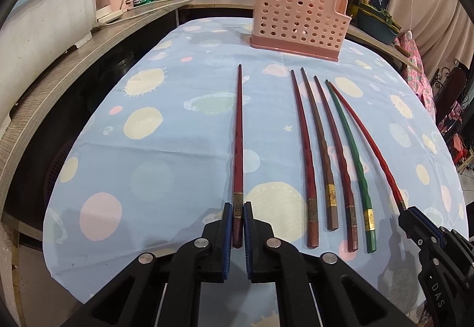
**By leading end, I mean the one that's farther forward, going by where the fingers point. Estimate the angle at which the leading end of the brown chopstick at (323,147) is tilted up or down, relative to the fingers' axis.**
Up by 42 degrees

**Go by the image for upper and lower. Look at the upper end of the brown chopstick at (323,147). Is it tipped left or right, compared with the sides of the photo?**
Left

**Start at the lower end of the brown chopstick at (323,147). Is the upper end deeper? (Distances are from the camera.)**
Yes

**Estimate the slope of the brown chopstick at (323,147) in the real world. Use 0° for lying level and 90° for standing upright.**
0 degrees

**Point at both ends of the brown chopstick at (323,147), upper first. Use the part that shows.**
(301,67) and (332,230)

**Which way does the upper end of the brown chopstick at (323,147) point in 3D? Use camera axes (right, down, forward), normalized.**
(0.12, -0.85, 0.52)

